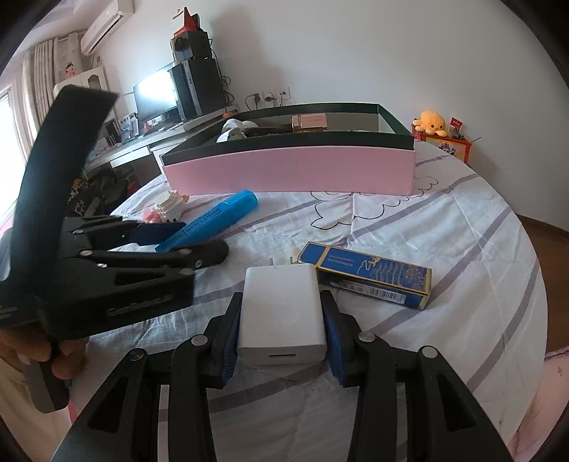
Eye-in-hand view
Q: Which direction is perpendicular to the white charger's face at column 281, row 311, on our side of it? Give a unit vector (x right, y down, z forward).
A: [-0.06, -0.78, -0.62]
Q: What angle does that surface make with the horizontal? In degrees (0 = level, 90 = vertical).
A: 5°
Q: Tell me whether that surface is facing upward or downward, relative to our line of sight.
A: Upward
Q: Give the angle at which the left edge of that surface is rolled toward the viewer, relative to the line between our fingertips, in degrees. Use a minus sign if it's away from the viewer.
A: -4
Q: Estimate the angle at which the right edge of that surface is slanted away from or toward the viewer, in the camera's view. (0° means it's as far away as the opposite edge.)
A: Toward the viewer by 5°
